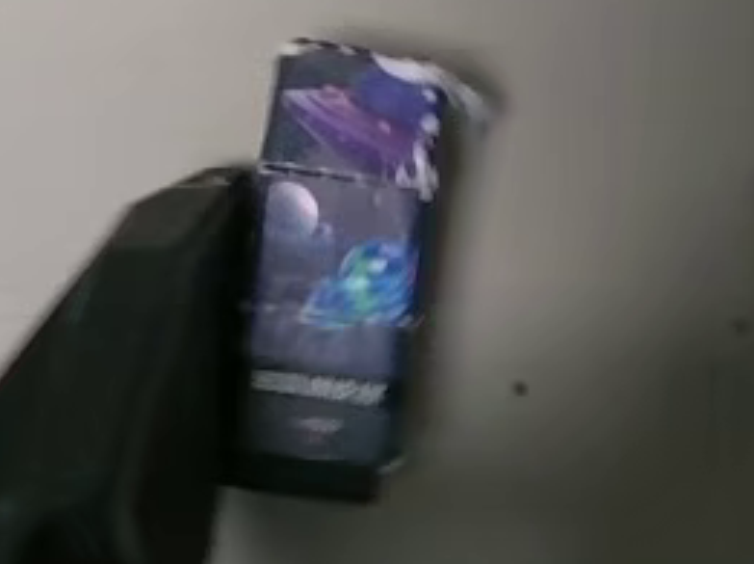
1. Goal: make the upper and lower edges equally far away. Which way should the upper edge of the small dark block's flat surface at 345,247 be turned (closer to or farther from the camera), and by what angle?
Turn it closer to the camera by 3 deg
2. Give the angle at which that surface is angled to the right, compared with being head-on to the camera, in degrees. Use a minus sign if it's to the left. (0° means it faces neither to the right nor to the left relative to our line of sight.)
-2
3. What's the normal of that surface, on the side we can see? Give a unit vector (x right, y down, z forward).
(-0.01, -0.02, -1.00)
